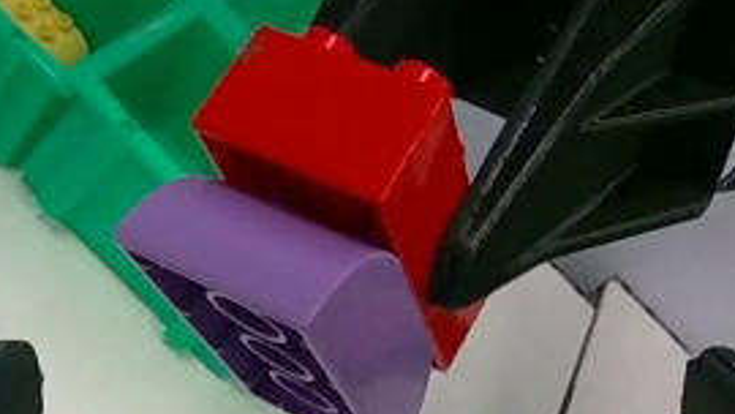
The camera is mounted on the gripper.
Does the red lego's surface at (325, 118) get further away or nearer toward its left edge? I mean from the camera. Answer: Further away
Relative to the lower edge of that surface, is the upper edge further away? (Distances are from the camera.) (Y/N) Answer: Y
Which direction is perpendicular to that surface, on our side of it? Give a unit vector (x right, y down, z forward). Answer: [-0.18, -0.47, -0.86]
